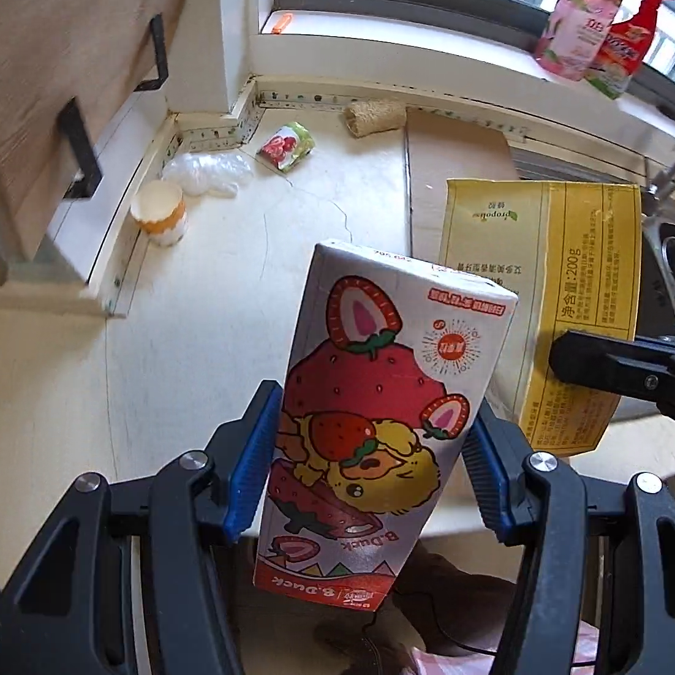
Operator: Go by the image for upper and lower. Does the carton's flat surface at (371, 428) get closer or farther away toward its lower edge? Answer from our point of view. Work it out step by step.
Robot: Normal (right, down, forward): [-0.13, 0.29, -0.95]
Result: farther away
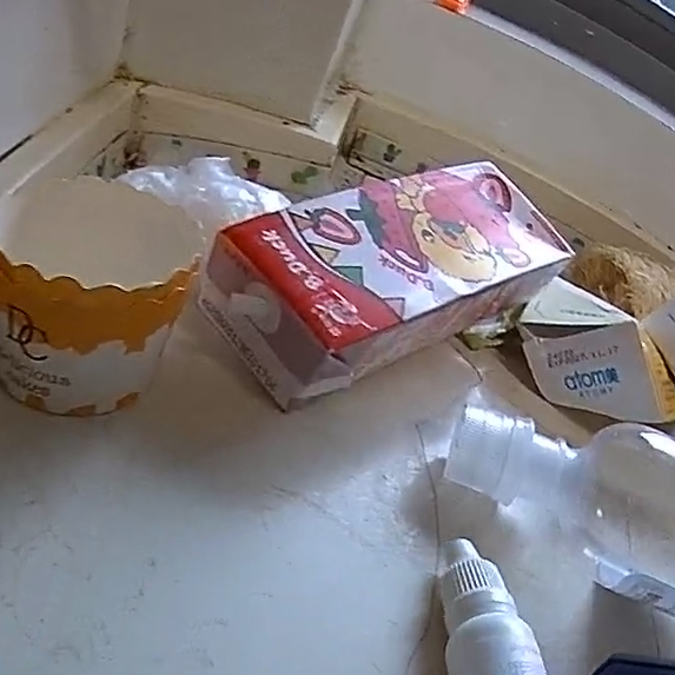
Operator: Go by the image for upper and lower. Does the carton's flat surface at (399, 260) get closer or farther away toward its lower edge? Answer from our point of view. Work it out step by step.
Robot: Normal (right, down, forward): [0.40, -0.56, -0.72]
Result: closer
